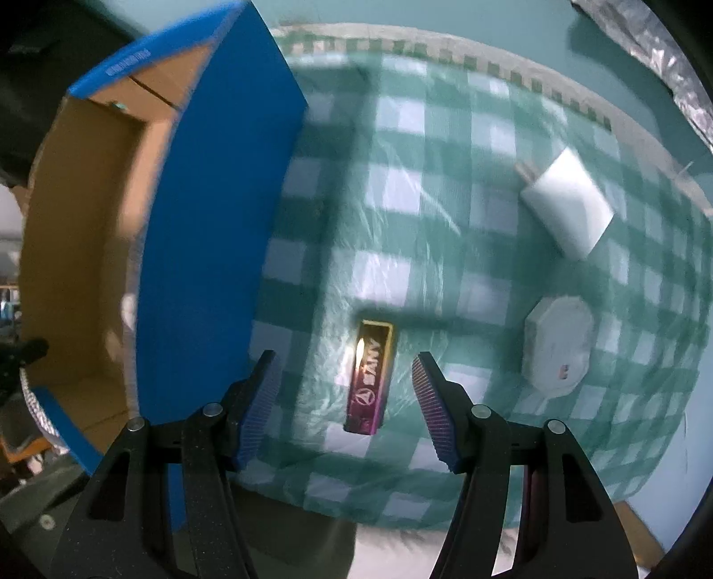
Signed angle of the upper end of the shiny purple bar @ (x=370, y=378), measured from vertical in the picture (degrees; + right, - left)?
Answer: 10
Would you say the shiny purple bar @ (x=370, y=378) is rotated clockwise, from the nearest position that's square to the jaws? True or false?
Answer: True.
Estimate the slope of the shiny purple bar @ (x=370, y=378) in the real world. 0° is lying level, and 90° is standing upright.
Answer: 0 degrees.
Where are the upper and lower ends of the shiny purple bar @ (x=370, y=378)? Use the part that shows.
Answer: (x=380, y=321) and (x=359, y=434)
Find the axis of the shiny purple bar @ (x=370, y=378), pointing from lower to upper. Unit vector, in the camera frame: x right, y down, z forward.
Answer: (0.14, -0.99, -0.04)
